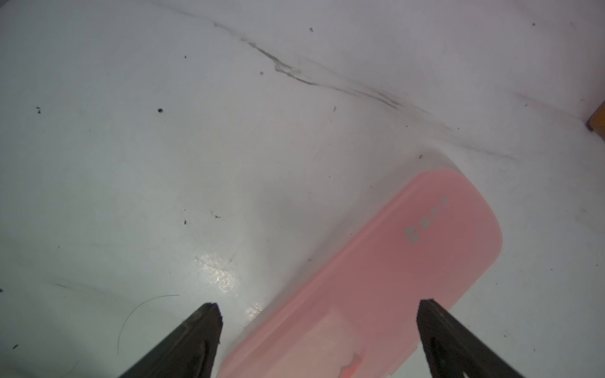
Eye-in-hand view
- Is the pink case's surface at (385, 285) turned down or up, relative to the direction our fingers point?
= up
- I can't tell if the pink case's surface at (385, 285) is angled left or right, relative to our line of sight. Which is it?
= right
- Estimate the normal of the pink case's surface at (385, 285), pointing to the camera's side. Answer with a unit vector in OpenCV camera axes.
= x=0.09, y=-0.01, z=-1.00
